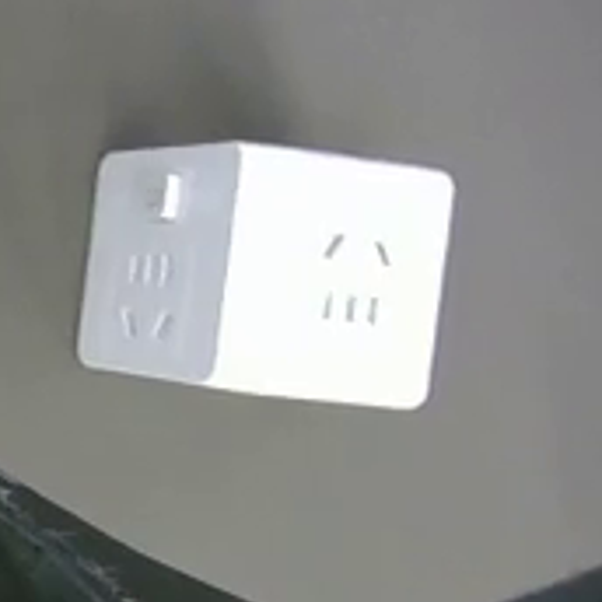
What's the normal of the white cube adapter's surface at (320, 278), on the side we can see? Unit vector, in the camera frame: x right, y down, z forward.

x=0.64, y=0.04, z=-0.77

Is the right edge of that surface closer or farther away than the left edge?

farther away

